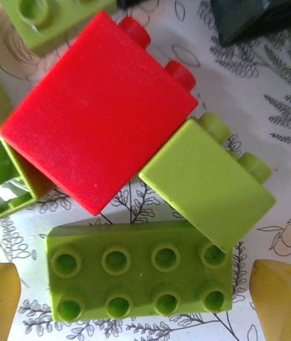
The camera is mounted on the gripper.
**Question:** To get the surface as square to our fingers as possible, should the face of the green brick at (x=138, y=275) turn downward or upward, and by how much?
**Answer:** turn it downward by 19 deg

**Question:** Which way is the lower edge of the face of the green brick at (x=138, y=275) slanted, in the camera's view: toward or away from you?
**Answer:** away from me

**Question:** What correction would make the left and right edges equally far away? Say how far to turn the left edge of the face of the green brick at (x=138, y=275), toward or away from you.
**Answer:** turn it away from me by 3 deg

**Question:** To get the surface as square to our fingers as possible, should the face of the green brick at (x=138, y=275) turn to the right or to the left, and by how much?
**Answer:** turn it to the left by 1 deg

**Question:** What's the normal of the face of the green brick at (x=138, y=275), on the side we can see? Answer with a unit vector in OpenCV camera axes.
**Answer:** (0.07, 0.11, -0.99)

